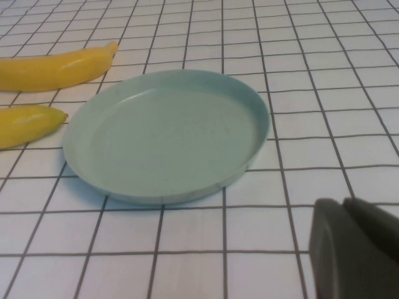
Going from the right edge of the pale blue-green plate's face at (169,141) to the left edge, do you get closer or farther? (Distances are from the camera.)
farther
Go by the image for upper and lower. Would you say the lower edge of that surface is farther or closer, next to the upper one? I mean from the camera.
closer
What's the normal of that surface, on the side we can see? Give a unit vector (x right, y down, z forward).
(-0.09, -0.76, -0.64)
